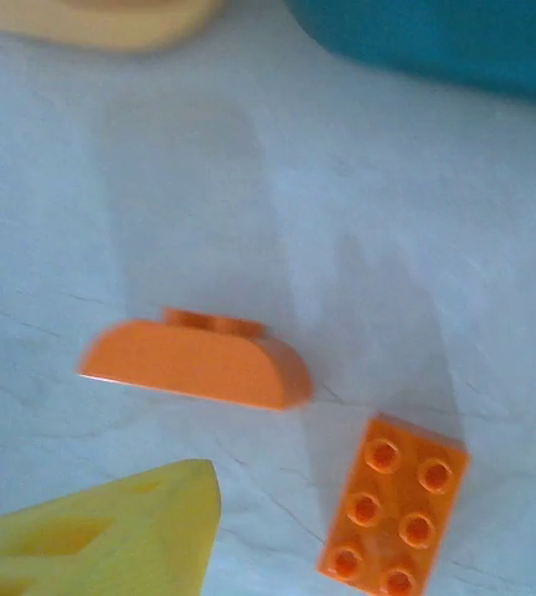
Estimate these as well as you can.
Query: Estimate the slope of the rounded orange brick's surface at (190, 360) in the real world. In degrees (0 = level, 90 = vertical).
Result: 1°
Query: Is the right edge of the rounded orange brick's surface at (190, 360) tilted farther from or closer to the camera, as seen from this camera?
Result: closer to the camera
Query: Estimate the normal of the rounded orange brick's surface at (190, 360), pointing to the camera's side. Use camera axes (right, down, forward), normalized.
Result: x=-0.33, y=-0.09, z=-0.94
